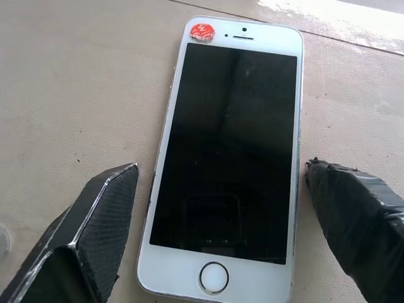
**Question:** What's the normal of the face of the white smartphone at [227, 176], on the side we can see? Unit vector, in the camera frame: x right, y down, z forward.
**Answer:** (0.02, -0.31, -0.95)

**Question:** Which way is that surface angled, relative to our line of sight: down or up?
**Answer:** up

